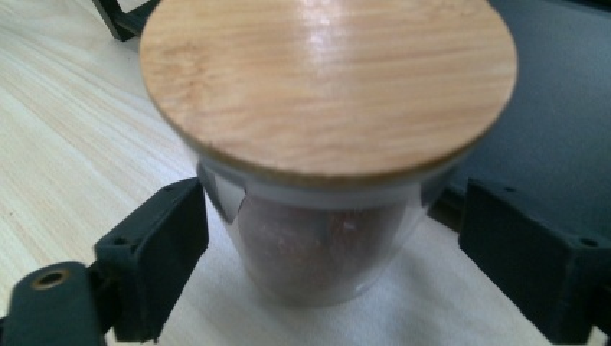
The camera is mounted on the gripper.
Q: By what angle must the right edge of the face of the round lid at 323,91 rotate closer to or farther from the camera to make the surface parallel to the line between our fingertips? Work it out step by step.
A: Normal (right, down, forward): x=0.01, y=-0.53, z=-0.85
Line between the fingertips: x=1.00, y=0.01, z=0.01
Result: 0 degrees
